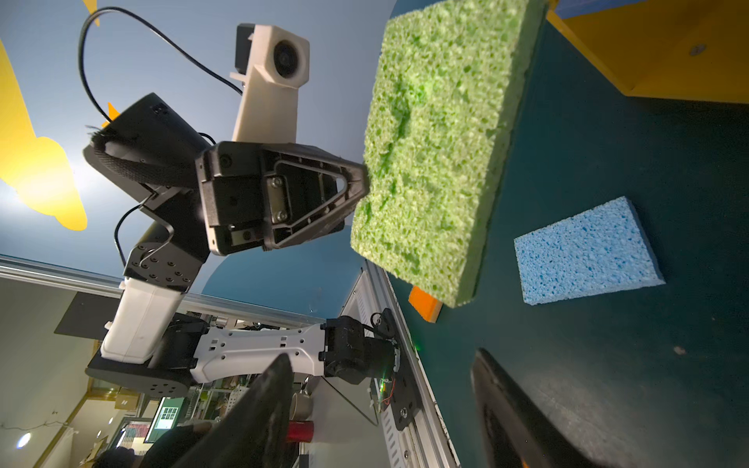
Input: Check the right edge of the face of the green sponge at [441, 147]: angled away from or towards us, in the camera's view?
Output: towards us
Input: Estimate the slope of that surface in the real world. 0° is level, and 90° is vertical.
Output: 30 degrees
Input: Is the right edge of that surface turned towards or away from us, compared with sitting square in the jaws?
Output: towards us
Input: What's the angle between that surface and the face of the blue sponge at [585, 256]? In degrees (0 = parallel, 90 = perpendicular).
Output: 30 degrees
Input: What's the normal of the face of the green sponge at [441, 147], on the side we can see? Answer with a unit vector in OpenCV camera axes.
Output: (-0.70, 0.06, -0.71)
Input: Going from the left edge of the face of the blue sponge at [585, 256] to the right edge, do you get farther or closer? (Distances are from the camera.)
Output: closer
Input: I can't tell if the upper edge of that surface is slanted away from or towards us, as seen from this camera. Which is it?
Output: away from us
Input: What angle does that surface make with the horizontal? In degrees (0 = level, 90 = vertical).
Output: 1 degree
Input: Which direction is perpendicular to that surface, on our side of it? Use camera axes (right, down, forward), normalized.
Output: (-0.88, -0.29, -0.37)
